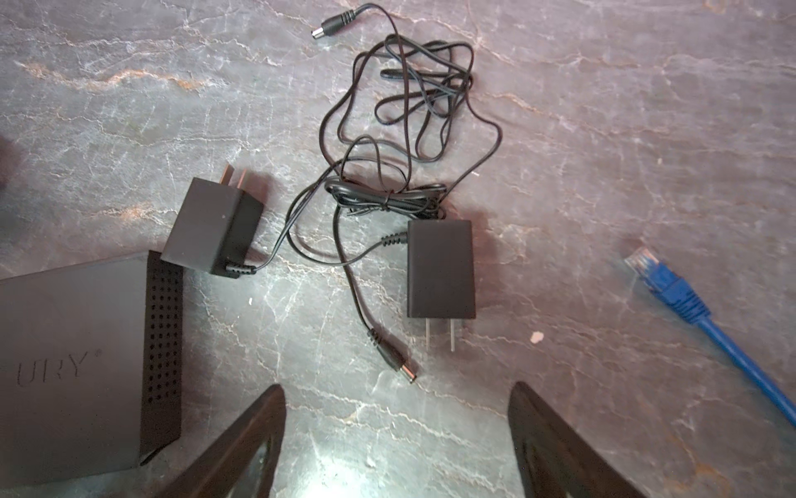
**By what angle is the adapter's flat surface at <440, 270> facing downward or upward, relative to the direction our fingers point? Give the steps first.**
Normal (right, down, forward): x=-0.05, y=-0.21, z=-0.98
Fingers: x=-0.03, y=-0.47, z=0.88
Result: 40 degrees up.

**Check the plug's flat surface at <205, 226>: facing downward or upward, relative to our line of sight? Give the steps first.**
Normal (right, down, forward): x=-0.05, y=-0.21, z=-0.98
Result: Up.

